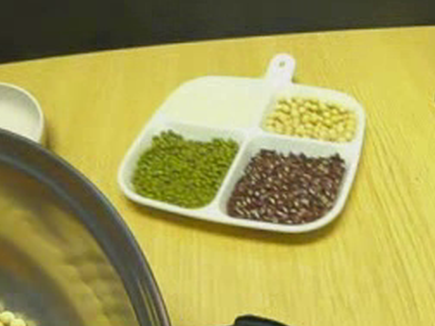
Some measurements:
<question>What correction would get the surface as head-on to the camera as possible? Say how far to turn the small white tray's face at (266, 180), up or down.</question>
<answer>turn it 43 degrees down</answer>
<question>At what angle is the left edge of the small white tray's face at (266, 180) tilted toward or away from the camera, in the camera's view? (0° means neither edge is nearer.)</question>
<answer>4 degrees away from the camera</answer>
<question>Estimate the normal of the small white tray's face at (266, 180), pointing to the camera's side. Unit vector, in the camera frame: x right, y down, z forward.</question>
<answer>(-0.12, -0.71, -0.70)</answer>
